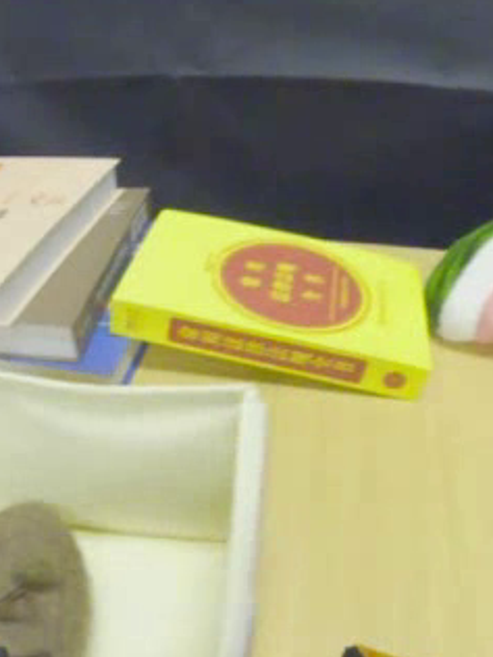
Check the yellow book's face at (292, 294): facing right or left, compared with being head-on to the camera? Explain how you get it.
Normal (right, down, forward): (0.20, -0.75, -0.63)
Result: Right
